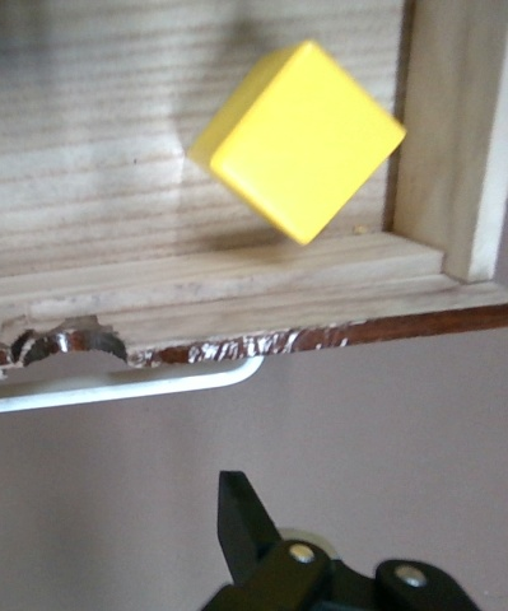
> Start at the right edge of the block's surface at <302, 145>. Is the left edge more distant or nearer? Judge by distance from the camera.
nearer
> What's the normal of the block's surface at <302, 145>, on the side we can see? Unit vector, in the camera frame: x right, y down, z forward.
(0.30, 0.31, -0.90)
